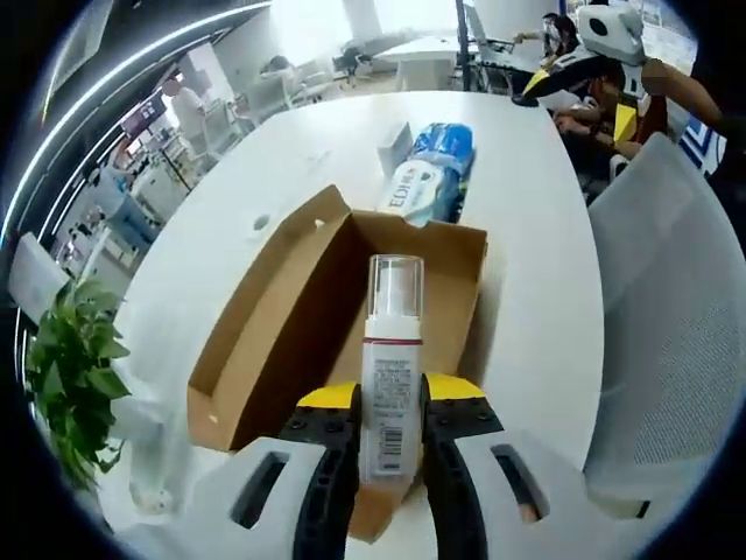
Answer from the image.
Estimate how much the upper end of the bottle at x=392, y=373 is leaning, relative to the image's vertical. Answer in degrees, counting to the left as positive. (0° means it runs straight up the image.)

-1

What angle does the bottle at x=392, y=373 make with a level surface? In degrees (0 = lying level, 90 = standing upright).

15°

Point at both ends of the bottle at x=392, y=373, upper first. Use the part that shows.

x=392, y=255 and x=390, y=488

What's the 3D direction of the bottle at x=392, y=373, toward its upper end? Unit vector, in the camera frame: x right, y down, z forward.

x=0.02, y=-0.96, z=0.26

